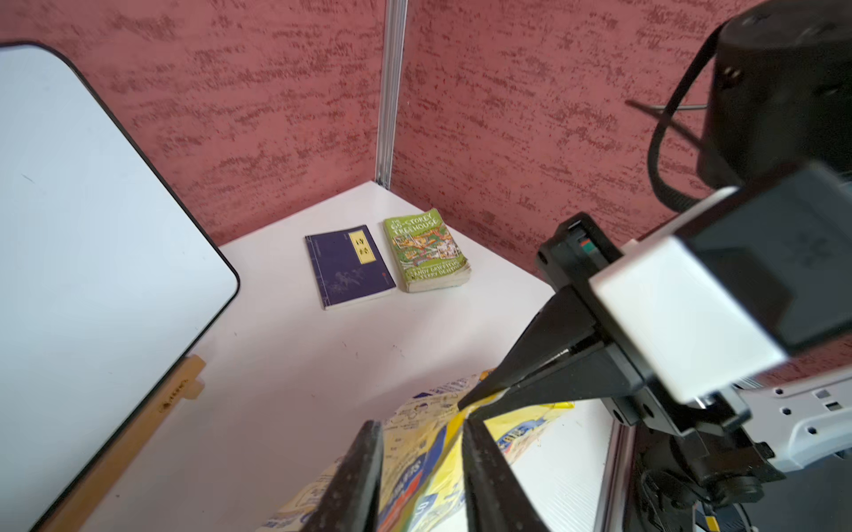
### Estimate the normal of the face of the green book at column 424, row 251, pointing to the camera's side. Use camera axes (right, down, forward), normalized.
(0.08, -0.73, -0.68)

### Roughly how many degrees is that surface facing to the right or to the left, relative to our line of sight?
6 degrees to the right.

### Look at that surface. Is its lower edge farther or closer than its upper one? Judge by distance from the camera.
Closer.

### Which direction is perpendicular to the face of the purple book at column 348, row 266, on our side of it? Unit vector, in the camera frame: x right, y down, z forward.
(0.14, -0.72, -0.68)

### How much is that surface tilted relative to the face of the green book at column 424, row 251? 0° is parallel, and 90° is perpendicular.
4 degrees.

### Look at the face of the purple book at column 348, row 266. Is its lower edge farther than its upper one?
No.

